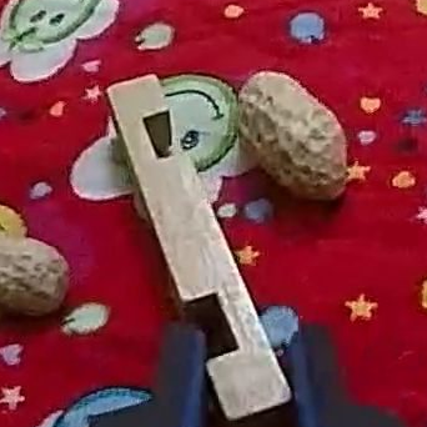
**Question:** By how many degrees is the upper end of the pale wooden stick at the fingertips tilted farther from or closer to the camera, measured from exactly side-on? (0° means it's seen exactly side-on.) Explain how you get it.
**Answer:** Ends: upper <125, 79>; lower <269, 412>
Axis, lower to upper (right, down, forward): x=-0.34, y=-0.72, z=0.60
Result: 38° farther

